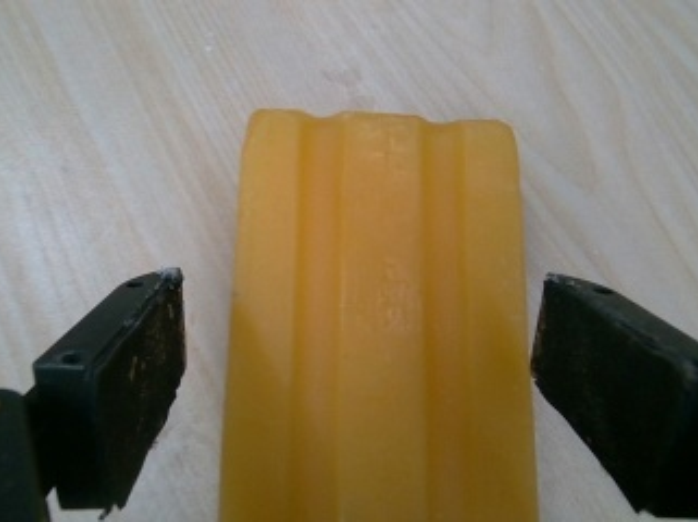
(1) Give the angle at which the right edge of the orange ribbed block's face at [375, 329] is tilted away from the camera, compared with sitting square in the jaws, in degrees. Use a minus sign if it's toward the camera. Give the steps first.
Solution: Normal (right, down, forward): (0.14, -0.18, -0.97)
Line between the fingertips: (1.00, 0.01, 0.08)
Result: 3
